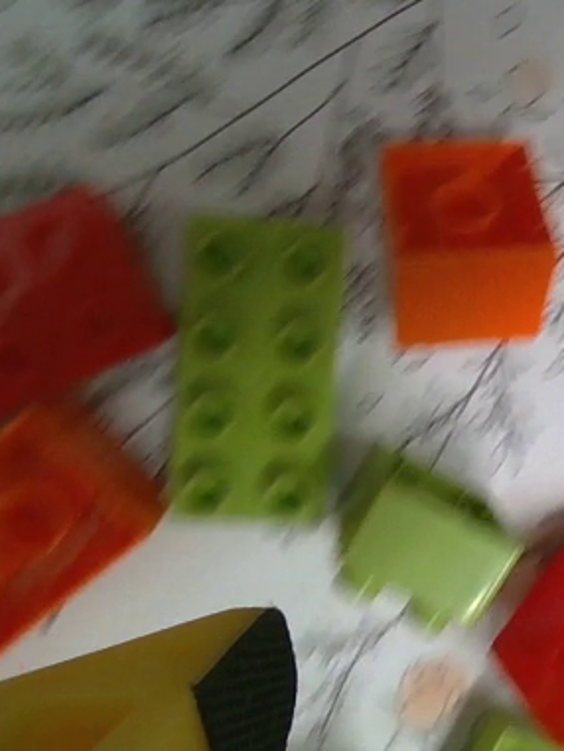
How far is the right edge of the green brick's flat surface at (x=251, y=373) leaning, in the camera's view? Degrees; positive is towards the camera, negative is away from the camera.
4

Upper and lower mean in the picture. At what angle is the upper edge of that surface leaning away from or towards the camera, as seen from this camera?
towards by 10 degrees

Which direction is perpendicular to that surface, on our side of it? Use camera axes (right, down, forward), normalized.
[-0.04, 0.18, -0.98]

